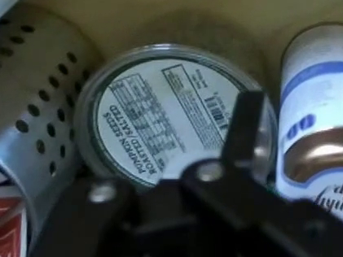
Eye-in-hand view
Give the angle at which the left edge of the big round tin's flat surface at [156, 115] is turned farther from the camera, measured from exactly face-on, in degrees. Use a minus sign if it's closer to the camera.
12

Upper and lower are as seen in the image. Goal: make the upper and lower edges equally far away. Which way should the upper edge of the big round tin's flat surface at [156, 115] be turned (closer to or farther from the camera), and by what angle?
Turn it 34 degrees farther from the camera.

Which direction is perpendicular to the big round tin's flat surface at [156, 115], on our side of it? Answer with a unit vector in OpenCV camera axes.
(-0.15, 0.57, -0.81)

